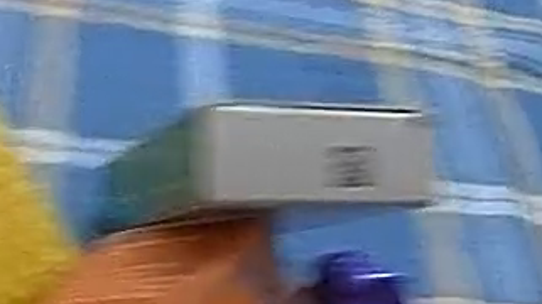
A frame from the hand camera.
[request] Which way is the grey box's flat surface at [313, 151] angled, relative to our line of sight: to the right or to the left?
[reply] Right.
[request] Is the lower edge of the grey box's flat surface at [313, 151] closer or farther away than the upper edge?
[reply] Closer.
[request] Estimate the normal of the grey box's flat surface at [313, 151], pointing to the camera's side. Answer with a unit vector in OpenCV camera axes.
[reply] (0.35, -0.17, -0.92)
